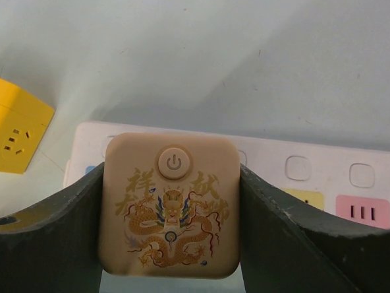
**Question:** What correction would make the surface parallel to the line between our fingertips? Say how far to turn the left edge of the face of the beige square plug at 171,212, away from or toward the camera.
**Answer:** Turn it away from the camera by 2°.

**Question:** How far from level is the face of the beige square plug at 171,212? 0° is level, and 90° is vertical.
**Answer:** 5°.

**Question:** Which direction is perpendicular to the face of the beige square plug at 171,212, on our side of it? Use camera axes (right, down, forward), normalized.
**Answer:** x=0.11, y=-0.21, z=-0.97

